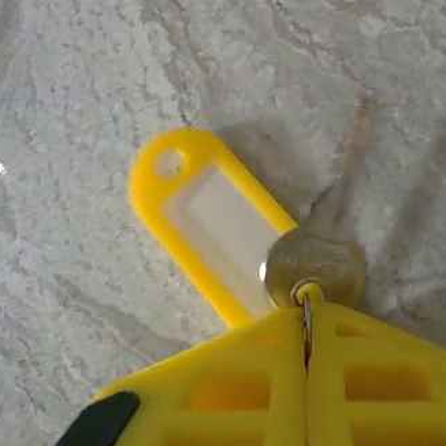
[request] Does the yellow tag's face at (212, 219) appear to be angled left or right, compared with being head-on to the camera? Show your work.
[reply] Normal (right, down, forward): [-0.37, -0.04, -0.93]
Result: left
